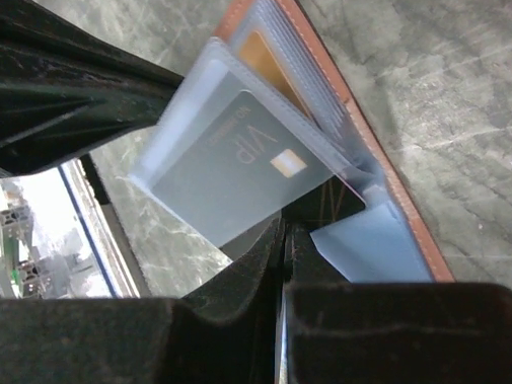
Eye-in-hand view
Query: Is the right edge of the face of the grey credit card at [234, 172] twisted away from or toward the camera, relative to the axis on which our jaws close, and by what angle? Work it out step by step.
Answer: Normal (right, down, forward): [-0.45, 0.58, -0.67]
Line between the fingertips: [0.99, 0.01, -0.12]
Result: 22 degrees toward the camera.
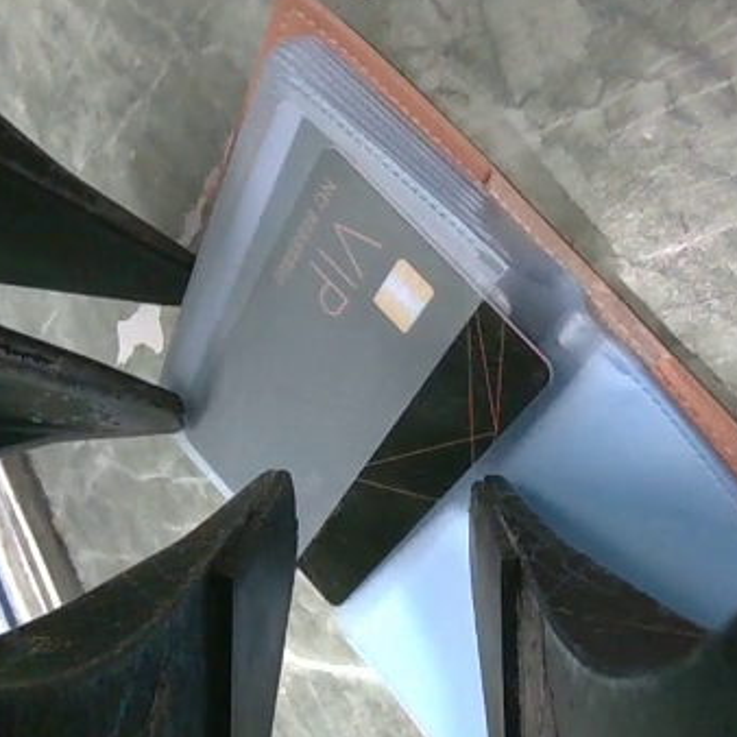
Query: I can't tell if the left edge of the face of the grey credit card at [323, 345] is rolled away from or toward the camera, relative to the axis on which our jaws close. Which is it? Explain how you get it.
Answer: Normal (right, down, forward): [-0.67, 0.25, -0.70]
Line between the fingertips: [1.00, 0.00, -0.05]
Result: Away from the camera.
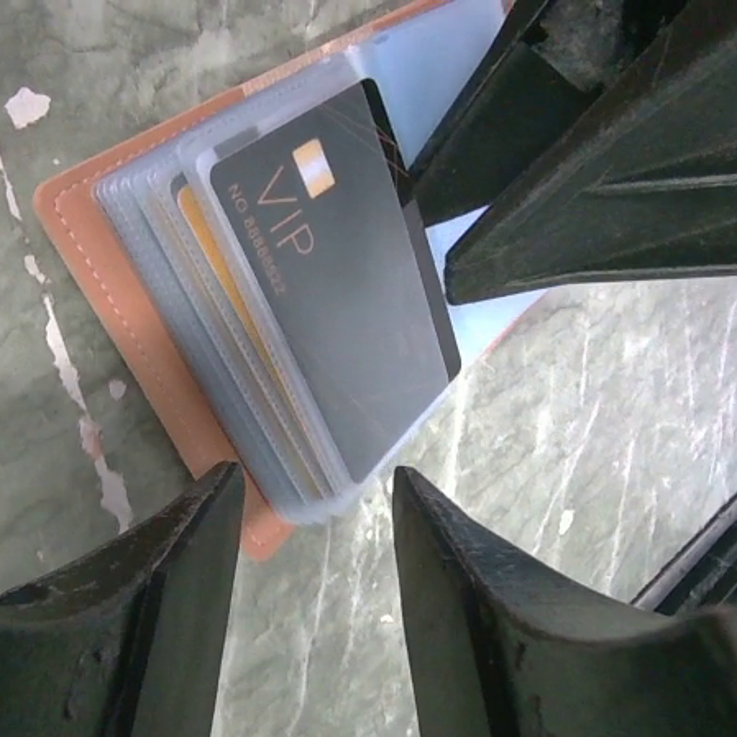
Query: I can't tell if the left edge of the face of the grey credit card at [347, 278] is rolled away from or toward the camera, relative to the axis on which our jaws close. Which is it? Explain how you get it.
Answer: Normal (right, down, forward): [0.72, 0.09, -0.69]
Line between the fingertips: [1.00, 0.00, 0.05]
Result: Toward the camera.
